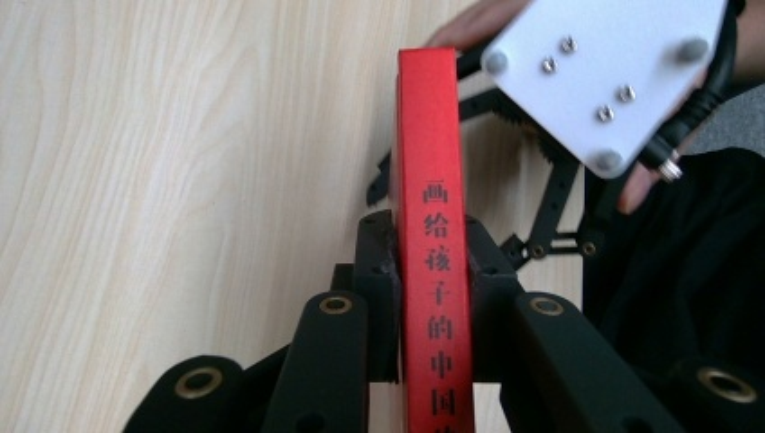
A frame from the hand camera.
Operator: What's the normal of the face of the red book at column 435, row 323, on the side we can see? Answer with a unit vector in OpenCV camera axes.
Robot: x=0.02, y=-0.18, z=-0.98
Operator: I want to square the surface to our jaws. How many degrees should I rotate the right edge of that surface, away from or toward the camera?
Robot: Turn it 1° toward the camera
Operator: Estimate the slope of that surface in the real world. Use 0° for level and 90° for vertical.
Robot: 4°
